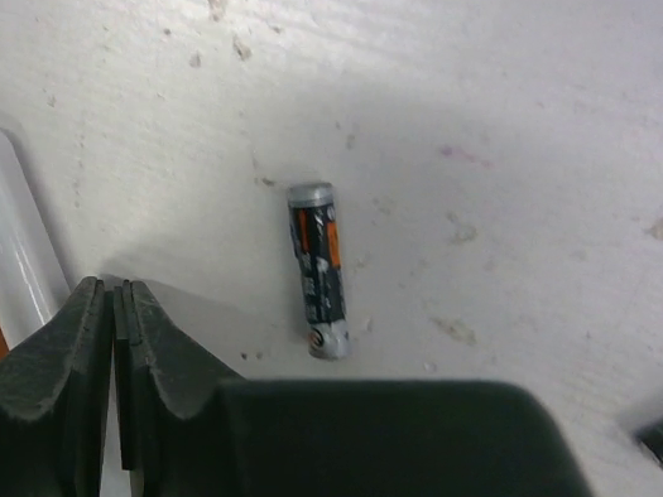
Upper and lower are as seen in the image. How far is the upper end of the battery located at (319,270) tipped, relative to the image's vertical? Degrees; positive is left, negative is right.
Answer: 8
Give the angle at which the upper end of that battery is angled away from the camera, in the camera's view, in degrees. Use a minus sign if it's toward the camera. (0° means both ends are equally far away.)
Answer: -15
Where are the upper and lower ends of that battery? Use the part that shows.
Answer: (306,184) and (332,359)
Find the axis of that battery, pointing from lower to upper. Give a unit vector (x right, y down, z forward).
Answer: x=-0.12, y=-0.97, z=-0.22
